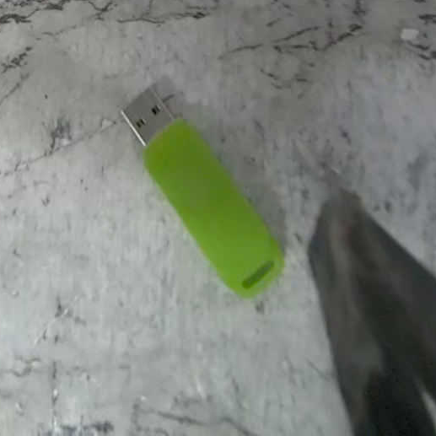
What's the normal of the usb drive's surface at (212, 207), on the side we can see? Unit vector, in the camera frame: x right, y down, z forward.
x=-0.05, y=0.17, z=-0.98

